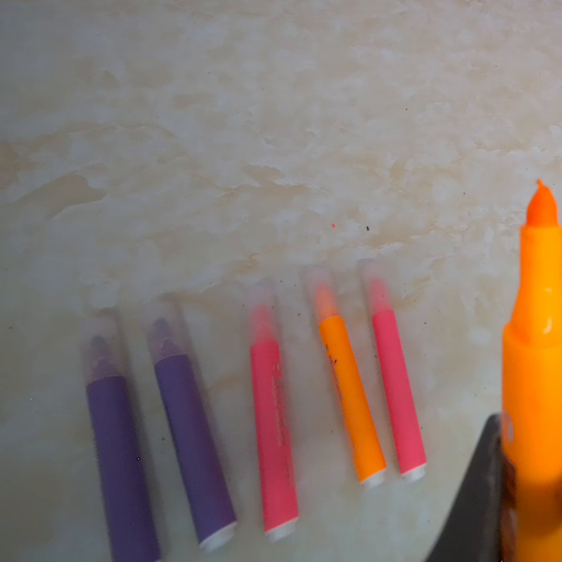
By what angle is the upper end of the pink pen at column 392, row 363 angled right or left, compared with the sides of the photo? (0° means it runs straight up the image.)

12° left

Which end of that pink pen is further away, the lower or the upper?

the upper end

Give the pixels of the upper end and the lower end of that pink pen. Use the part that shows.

column 370, row 259 and column 416, row 479

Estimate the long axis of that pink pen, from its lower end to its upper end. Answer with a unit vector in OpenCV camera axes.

(-0.11, -0.88, 0.46)

